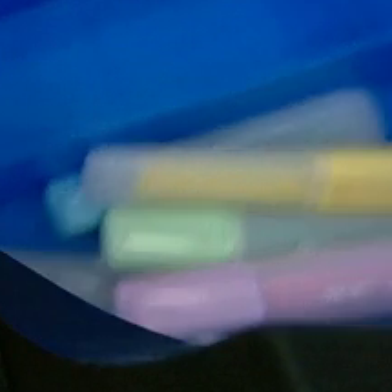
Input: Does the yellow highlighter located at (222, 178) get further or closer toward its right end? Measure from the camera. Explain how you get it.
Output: Ends: right (391, 187); left (83, 172)
Axis, left to right (right, down, forward): [0.97, 0.04, 0.24]
Result: Further.
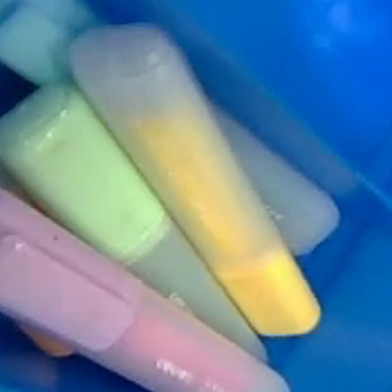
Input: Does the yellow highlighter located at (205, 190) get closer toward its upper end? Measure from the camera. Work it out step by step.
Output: Ends: upper (102, 24); lower (297, 338)
Axis, lower to upper (right, down, forward): [-0.38, -0.63, -0.68]
Result: Yep.
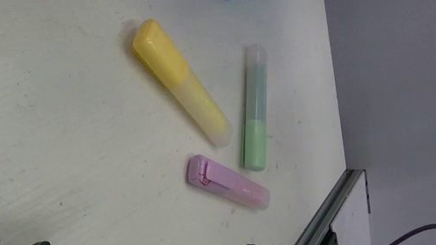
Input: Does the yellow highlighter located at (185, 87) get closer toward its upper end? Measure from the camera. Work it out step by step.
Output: Ends: upper (138, 27); lower (229, 142)
Axis, lower to upper (right, down, forward): [-0.47, -0.60, -0.64]
Result: Yep.
